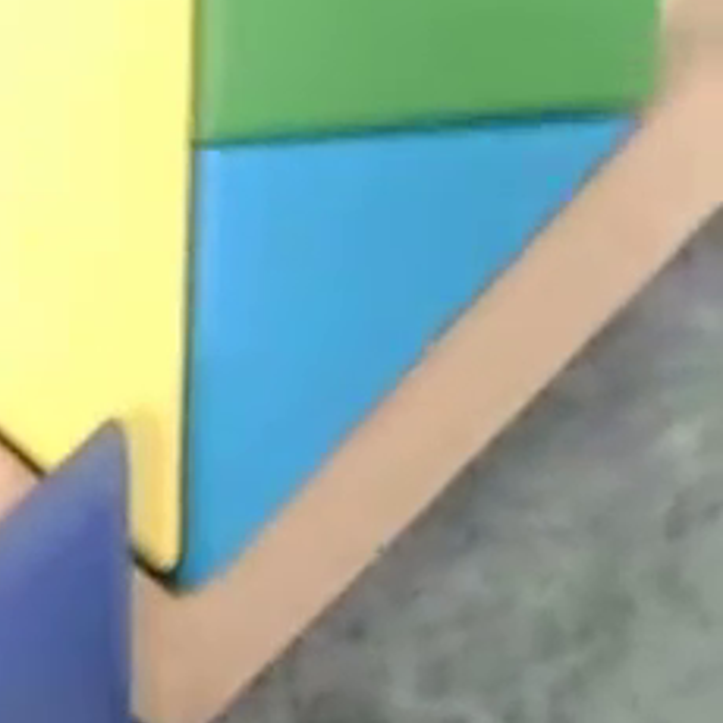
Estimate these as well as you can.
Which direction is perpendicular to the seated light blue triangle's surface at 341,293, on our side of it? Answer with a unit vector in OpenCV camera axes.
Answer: x=0.48, y=0.18, z=-0.86
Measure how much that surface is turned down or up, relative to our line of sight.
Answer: 9 degrees down.
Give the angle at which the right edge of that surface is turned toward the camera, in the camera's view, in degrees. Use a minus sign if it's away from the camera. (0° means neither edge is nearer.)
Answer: -28
